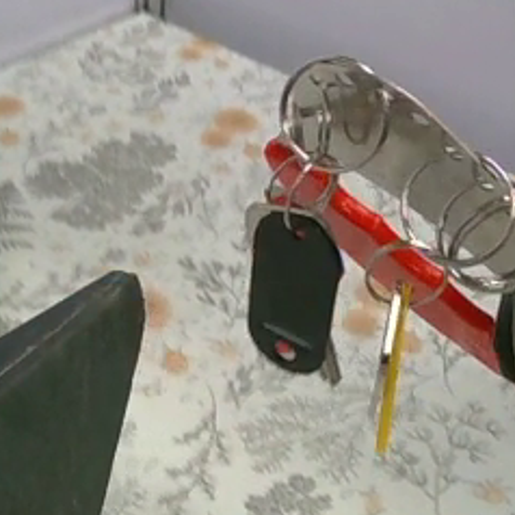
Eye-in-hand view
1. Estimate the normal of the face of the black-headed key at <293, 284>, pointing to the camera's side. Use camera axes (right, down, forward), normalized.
[-0.38, 0.46, -0.80]
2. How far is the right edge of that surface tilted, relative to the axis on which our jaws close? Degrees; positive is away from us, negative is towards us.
-18
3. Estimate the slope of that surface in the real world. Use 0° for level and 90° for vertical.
83°
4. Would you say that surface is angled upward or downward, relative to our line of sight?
down
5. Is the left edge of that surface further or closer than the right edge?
further
